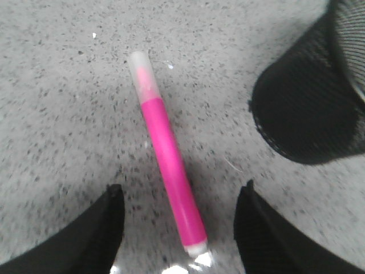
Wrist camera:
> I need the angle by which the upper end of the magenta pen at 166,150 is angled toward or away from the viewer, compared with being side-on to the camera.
away by 8°
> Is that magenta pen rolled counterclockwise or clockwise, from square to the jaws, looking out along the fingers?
CCW
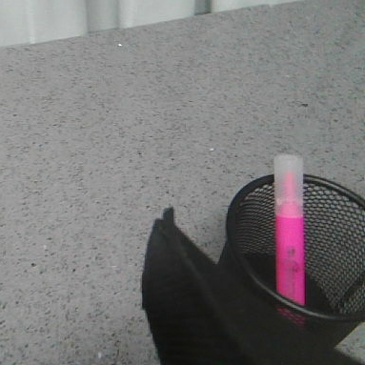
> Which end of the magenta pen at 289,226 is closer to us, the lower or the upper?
upper
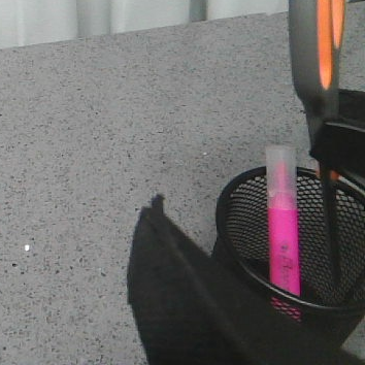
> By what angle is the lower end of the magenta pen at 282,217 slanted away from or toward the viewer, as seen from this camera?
away by 6°
